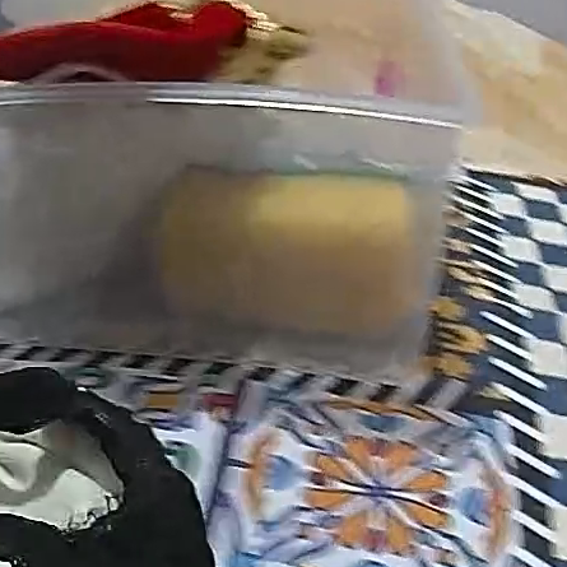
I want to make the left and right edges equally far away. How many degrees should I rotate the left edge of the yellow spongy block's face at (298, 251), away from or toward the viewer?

Turn it toward the viewer by 5 degrees

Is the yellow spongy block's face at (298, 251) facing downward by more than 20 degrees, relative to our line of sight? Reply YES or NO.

YES

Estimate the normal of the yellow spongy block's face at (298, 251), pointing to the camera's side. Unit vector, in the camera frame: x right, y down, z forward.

(-0.09, 0.59, -0.80)

